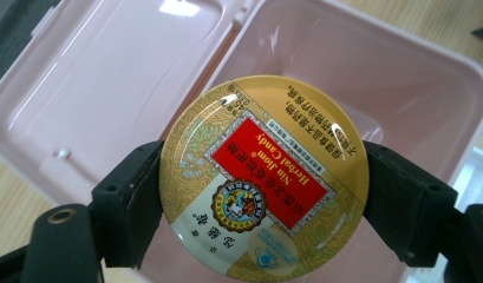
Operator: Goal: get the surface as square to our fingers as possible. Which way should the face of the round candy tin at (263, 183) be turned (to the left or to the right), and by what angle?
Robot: Turn it right by 1°
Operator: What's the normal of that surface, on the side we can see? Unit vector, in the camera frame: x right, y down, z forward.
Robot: [0.01, 0.03, -1.00]
